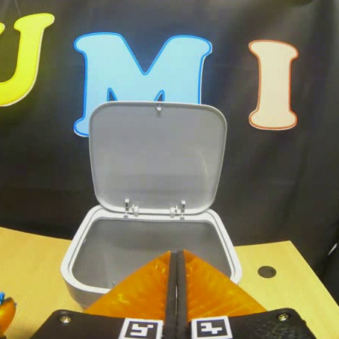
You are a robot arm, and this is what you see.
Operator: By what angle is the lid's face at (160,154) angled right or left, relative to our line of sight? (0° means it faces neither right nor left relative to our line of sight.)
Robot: Right by 2°.
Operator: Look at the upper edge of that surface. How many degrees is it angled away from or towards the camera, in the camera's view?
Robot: Towards by 21°.
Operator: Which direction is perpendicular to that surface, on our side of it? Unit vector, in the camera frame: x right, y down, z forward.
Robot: [0.06, 0.43, -0.90]
